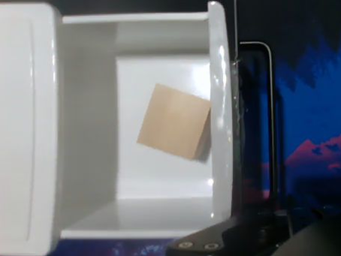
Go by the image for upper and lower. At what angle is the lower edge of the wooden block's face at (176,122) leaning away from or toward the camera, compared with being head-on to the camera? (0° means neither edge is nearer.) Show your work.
Normal (right, down, forward): (-0.24, 0.01, -0.97)
Result: 0 deg
